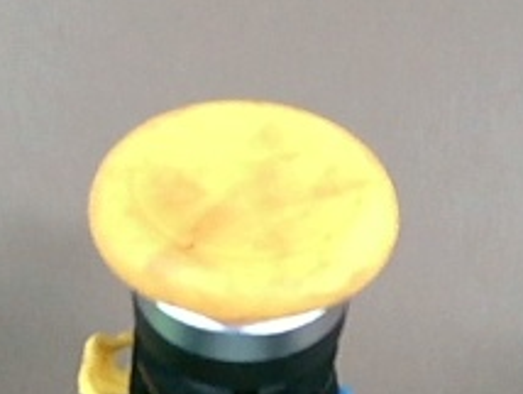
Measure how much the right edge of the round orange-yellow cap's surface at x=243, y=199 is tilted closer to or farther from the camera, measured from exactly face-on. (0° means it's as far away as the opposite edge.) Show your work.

Normal (right, down, forward): (0.00, -0.69, -0.72)
Result: 1° closer to the camera.

